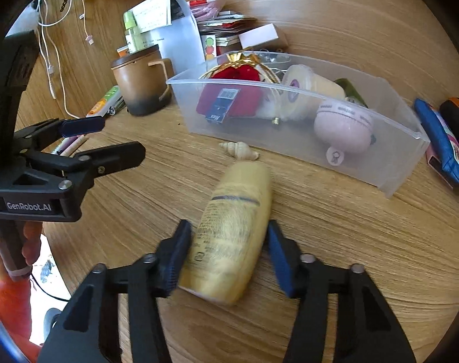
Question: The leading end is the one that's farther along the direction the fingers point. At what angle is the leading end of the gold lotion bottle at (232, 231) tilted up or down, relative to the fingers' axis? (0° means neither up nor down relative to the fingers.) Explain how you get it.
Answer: Ends: upper (257, 161); lower (206, 299)
Axis, lower to upper (right, down, forward): x=0.33, y=-0.76, z=0.56
Fingers: x=-0.02, y=-0.26, z=0.97
Result: up by 39 degrees

